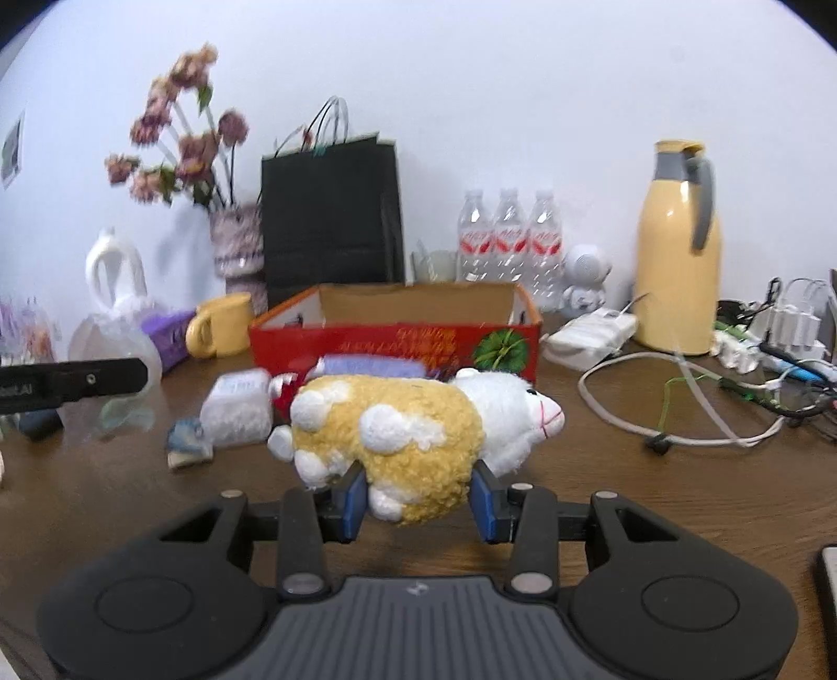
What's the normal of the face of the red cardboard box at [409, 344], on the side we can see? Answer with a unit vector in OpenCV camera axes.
(-0.19, 0.37, -0.91)
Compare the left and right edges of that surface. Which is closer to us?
Right.
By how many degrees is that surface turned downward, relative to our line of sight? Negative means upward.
23
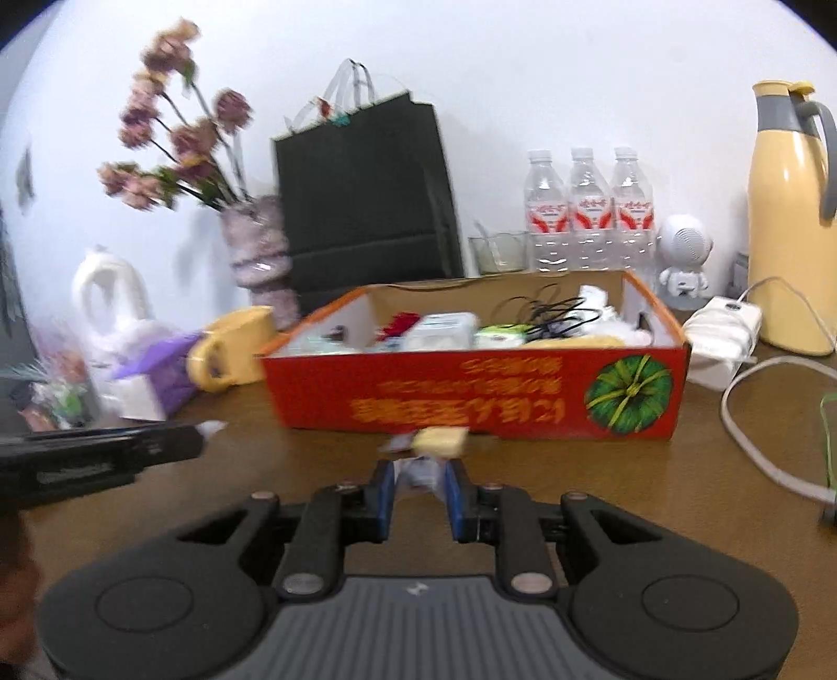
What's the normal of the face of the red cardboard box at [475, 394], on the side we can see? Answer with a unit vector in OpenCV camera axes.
(-0.29, 0.42, -0.86)
